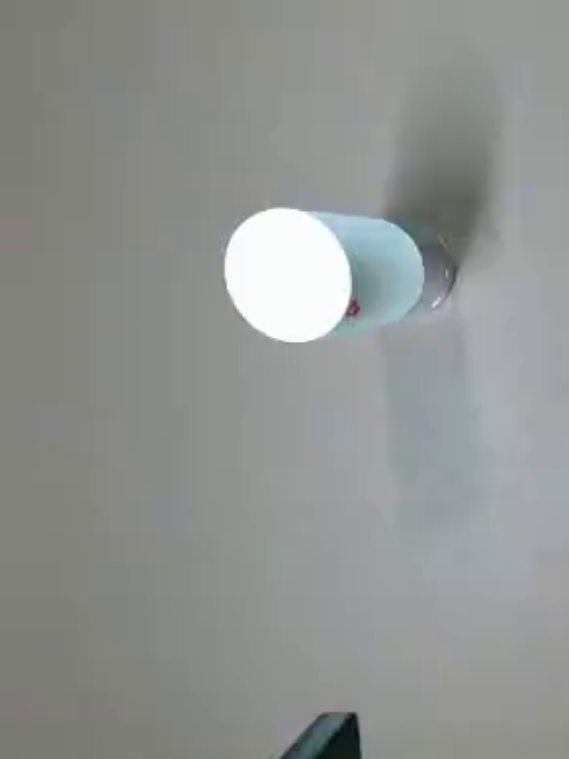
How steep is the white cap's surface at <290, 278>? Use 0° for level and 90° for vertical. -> 1 deg
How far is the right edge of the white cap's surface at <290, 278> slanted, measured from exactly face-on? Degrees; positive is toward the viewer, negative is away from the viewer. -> 26
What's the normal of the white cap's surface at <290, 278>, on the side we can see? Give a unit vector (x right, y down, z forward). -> [-0.45, 0.17, -0.88]
